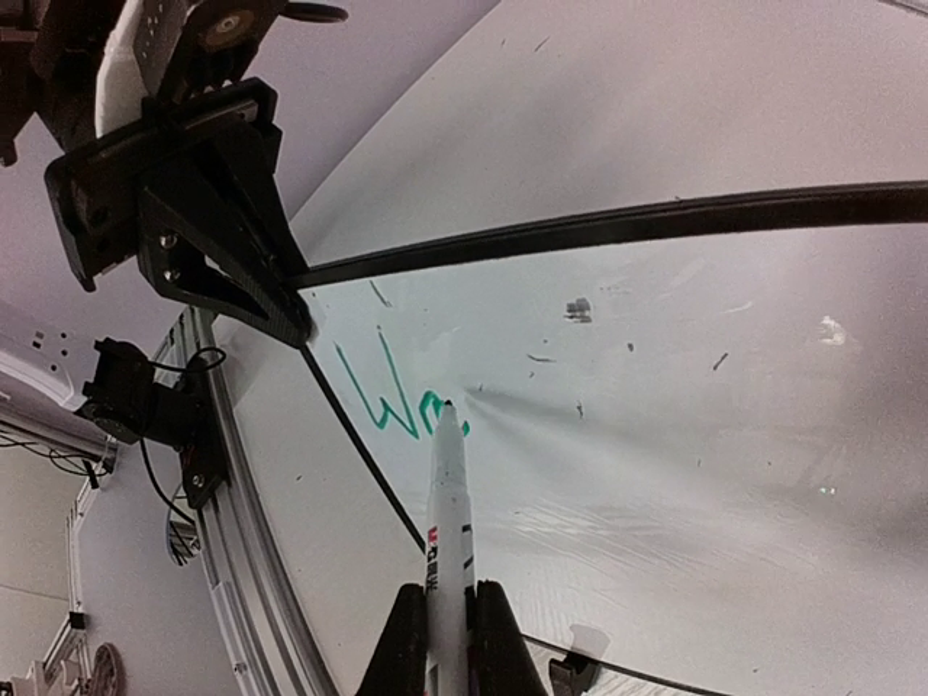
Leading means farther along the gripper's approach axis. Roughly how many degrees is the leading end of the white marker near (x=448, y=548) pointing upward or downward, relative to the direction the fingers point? 7° upward
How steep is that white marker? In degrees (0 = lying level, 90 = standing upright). 24°
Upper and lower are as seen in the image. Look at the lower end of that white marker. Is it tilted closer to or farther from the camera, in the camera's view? Closer to the camera
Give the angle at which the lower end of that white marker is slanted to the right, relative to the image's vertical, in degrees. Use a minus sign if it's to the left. 0
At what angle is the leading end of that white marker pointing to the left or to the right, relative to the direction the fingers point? 0°
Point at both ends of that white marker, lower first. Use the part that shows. (x=448, y=695) and (x=449, y=402)
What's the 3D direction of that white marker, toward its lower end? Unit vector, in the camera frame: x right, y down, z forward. x=0.02, y=0.54, z=-0.84
